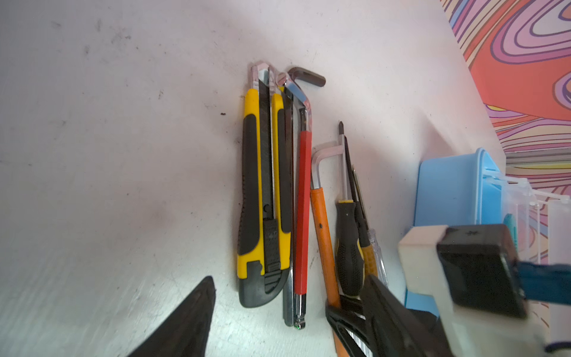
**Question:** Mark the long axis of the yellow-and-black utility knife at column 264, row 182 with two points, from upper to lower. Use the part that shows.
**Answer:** column 264, row 62 and column 265, row 306

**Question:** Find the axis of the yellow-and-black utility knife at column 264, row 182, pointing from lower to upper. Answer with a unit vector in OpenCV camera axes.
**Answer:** x=-0.01, y=-1.00, z=0.07

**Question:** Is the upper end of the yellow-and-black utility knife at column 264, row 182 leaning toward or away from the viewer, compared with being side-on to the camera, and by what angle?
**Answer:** away by 4 degrees

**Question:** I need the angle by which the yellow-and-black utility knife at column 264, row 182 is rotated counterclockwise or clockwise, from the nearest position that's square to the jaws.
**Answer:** CCW by 1 degree

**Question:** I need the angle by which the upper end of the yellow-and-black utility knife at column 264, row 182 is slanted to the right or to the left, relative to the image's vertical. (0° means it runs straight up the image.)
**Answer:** 0 degrees

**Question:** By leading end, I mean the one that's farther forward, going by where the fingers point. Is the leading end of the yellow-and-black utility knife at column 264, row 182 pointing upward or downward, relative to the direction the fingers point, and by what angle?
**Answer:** up by 59 degrees

